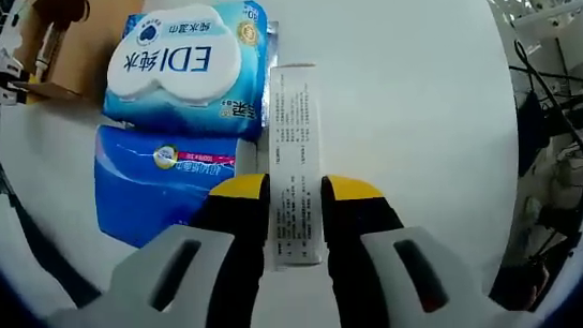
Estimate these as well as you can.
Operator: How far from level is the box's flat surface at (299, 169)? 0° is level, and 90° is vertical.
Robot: 5 deg
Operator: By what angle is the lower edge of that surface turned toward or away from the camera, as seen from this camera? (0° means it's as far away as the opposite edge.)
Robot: away from the camera by 2 deg
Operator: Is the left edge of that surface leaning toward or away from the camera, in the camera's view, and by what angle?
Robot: toward the camera by 3 deg
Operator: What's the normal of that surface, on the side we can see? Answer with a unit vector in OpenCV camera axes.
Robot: x=0.02, y=0.00, z=-1.00
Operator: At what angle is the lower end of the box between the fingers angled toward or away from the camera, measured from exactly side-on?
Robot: away from the camera by 1 deg
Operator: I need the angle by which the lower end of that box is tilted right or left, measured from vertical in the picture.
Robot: 0 deg
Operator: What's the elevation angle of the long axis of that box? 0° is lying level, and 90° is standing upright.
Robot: 2 deg
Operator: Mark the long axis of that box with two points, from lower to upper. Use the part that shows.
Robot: (296, 266) and (295, 65)
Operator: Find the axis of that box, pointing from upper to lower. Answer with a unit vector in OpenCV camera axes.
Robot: x=0.01, y=1.00, z=0.00
